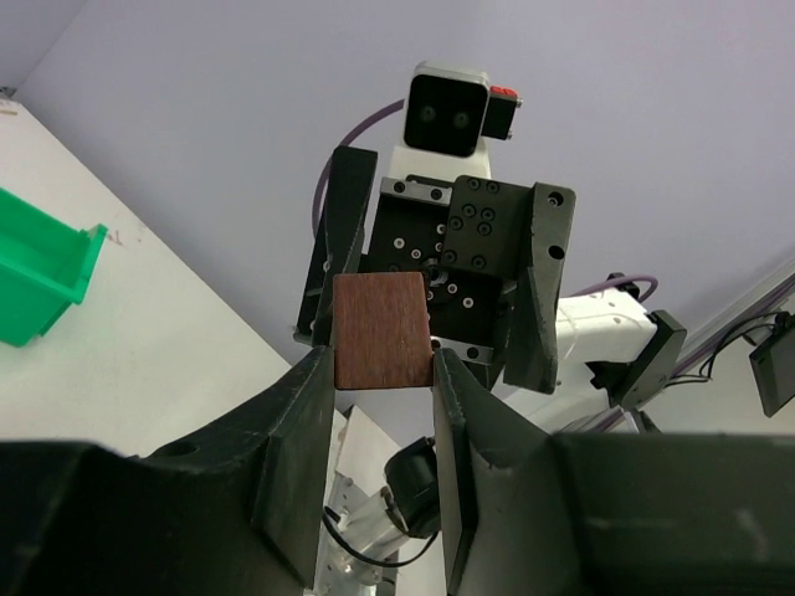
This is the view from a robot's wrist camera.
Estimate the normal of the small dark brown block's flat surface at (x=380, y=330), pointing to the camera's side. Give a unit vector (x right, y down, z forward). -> x=0.03, y=-0.33, z=-0.94
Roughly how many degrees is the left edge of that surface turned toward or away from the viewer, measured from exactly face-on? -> 0 deg
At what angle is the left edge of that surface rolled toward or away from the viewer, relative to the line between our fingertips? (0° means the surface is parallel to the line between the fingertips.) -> 1 deg toward the viewer
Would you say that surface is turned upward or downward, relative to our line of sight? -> upward
